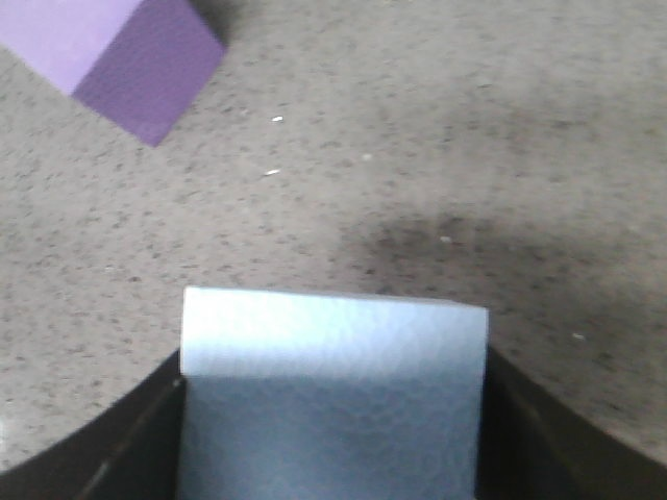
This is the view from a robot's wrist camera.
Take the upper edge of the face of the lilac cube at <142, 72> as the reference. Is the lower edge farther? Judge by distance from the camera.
Yes.
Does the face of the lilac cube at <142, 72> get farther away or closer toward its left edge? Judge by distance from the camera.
Closer.
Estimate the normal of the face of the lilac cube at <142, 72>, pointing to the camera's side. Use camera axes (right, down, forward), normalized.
x=0.78, y=0.58, z=-0.24
